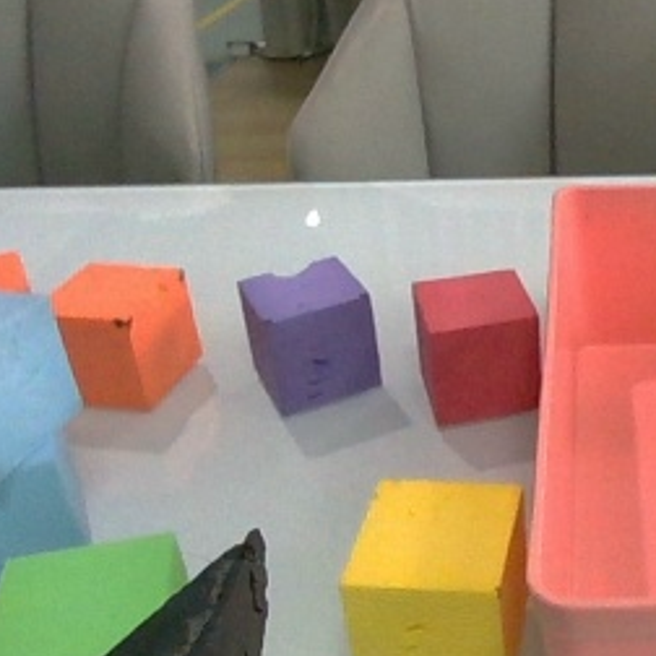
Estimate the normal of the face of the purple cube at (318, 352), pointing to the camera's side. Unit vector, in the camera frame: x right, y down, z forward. x=0.31, y=0.44, z=-0.84
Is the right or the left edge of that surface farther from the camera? The right edge.
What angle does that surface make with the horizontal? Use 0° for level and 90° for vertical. 89 degrees.
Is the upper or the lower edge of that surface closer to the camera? The upper edge.
